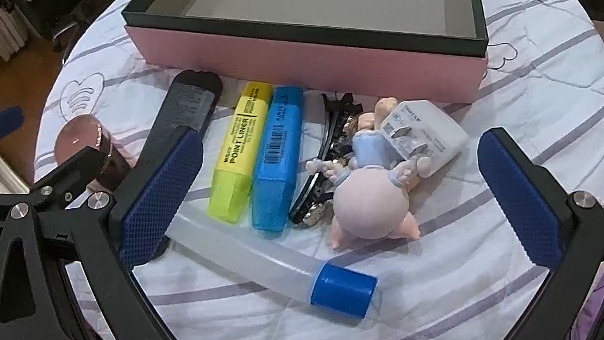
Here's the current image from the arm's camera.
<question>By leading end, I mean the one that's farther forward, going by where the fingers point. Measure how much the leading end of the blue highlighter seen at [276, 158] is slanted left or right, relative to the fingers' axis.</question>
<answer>3 degrees right</answer>
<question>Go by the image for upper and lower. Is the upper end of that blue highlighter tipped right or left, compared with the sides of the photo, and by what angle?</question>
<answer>9 degrees right</answer>
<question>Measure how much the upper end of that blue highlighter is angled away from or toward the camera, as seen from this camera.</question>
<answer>26 degrees away</answer>
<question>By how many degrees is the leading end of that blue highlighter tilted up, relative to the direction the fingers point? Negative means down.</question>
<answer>28</answer>
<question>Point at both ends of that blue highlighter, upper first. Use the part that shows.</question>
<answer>[288, 85] and [265, 231]</answer>
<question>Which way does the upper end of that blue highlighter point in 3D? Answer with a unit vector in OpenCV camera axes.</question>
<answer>[0.11, -0.91, 0.40]</answer>
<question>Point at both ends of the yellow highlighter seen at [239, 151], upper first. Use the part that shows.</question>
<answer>[258, 81] and [222, 220]</answer>
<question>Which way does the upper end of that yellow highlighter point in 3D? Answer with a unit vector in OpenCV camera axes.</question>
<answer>[0.14, -0.92, 0.37]</answer>
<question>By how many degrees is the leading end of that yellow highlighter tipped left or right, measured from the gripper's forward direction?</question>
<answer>5 degrees right</answer>
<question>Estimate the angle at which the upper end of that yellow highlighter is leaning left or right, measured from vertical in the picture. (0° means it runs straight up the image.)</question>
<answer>14 degrees right</answer>
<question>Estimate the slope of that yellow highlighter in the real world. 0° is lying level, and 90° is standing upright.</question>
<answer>1 degree</answer>
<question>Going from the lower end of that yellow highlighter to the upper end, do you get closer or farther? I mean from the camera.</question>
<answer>Farther</answer>
